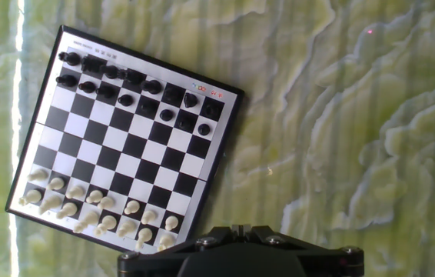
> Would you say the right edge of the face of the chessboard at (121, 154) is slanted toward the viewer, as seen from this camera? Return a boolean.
True
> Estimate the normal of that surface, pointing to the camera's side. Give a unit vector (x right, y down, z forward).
(-0.08, 0.09, -0.99)
